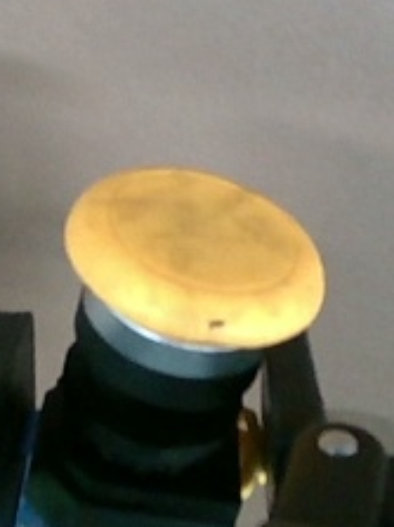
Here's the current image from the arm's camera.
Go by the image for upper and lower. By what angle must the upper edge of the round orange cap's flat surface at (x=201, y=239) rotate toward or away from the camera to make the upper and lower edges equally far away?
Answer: turn it toward the camera by 52 deg
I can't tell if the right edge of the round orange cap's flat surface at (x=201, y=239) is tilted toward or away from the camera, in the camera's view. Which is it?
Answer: away
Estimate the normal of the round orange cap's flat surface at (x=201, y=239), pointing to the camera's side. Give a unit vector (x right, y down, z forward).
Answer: (0.20, -0.76, -0.62)
